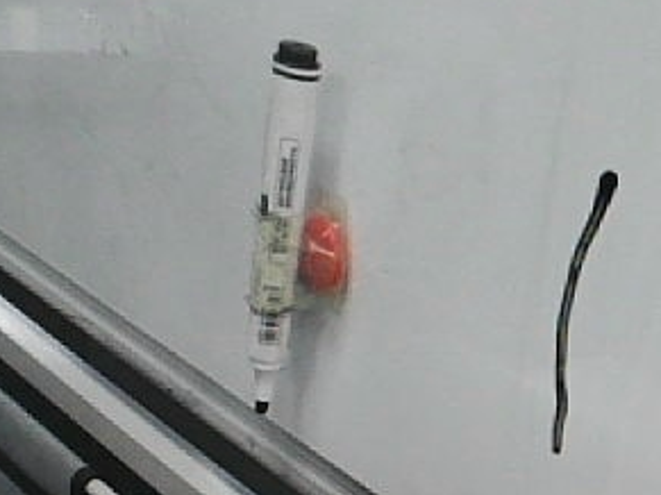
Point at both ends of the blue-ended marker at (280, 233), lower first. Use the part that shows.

(260, 412) and (301, 42)

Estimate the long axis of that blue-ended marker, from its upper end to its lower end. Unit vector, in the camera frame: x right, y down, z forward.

(-0.15, 0.92, 0.36)

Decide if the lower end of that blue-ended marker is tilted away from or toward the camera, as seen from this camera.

Away

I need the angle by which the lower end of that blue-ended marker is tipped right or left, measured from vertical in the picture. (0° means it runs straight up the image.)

6° left

